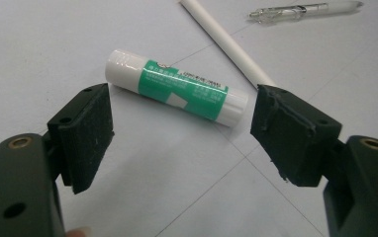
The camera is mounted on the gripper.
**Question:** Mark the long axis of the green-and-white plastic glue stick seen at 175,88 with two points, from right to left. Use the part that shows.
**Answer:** 243,113 and 106,63

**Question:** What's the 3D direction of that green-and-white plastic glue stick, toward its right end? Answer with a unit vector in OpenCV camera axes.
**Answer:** (0.93, 0.36, -0.05)

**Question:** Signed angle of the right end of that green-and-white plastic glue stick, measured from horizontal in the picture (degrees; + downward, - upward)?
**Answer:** 20

